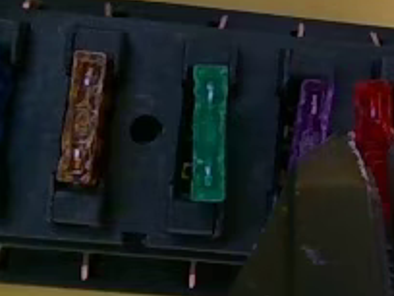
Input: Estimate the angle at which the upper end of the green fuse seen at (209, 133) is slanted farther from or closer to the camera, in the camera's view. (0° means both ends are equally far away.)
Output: 6 degrees farther
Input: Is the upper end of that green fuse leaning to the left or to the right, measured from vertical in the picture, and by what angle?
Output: 1 degree right
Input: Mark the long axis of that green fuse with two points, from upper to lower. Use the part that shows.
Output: (211, 66) and (208, 202)
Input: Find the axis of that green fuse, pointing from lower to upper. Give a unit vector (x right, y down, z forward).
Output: [0.02, -1.00, 0.09]
